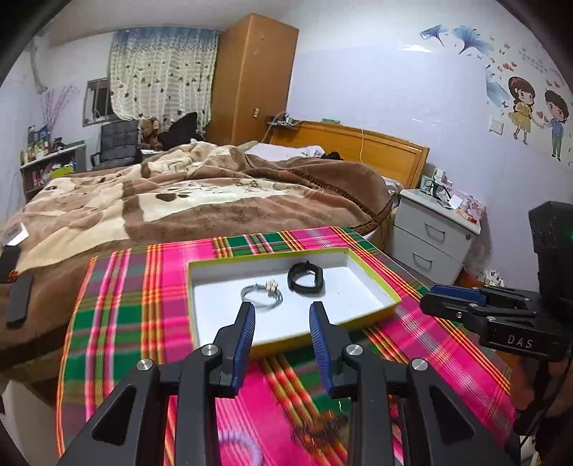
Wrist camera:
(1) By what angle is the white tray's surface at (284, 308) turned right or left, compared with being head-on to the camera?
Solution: 11° right
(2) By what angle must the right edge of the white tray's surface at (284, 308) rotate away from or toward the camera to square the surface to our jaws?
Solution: Turn it 7° toward the camera
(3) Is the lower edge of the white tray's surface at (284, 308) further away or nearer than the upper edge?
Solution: Nearer
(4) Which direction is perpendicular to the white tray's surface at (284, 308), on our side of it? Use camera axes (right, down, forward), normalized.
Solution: x=0.14, y=-0.88, z=-0.45
